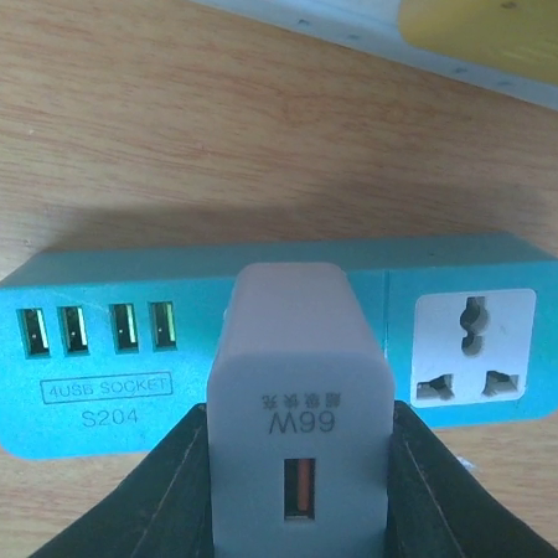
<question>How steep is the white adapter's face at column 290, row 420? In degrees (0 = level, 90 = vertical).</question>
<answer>4 degrees.</answer>
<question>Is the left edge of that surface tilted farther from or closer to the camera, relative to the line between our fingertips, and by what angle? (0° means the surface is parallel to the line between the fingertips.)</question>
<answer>3 degrees closer to the camera.</answer>
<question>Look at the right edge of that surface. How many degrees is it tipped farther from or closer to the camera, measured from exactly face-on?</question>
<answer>2 degrees farther from the camera.</answer>
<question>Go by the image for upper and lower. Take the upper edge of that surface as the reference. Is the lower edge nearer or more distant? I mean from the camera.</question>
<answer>More distant.</answer>
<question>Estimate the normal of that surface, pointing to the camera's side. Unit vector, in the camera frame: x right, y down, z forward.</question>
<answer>[0.01, 0.28, -0.96]</answer>
